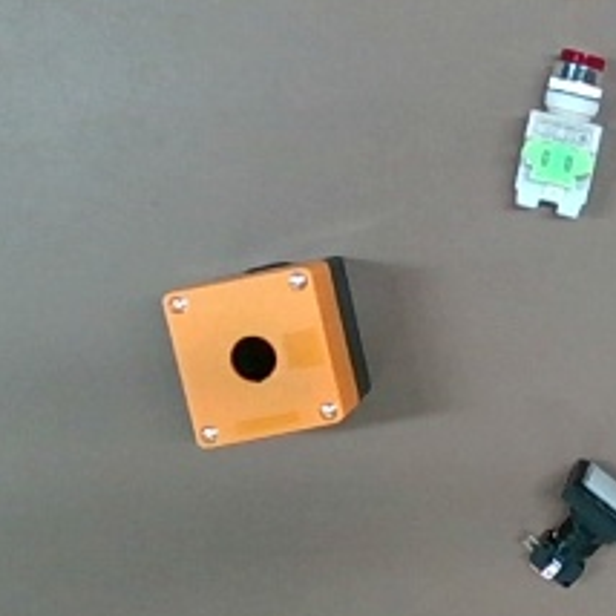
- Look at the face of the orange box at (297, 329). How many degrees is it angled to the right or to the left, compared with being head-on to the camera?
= 17 degrees left
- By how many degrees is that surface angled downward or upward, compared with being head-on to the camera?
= 9 degrees down
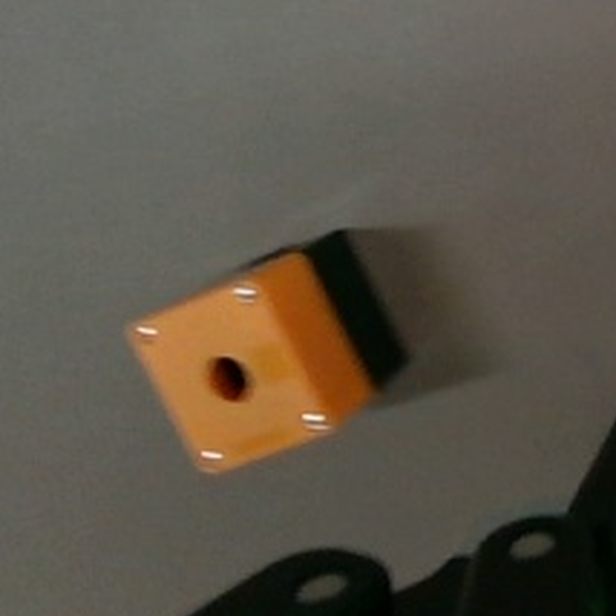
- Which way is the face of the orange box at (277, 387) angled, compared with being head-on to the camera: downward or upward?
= down
